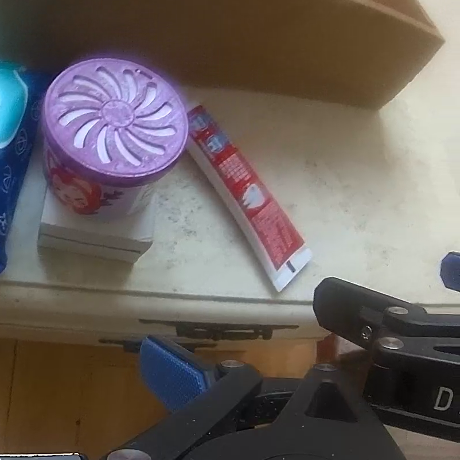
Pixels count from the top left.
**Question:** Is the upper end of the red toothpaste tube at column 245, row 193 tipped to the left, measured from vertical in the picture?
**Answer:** Yes

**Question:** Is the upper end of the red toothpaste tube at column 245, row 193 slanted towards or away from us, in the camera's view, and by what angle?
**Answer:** Towards by 3°

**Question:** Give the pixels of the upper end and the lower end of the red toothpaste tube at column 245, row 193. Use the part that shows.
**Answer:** column 185, row 112 and column 297, row 279

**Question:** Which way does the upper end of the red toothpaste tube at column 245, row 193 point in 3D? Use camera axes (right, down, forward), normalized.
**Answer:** x=-0.56, y=-0.82, z=-0.10

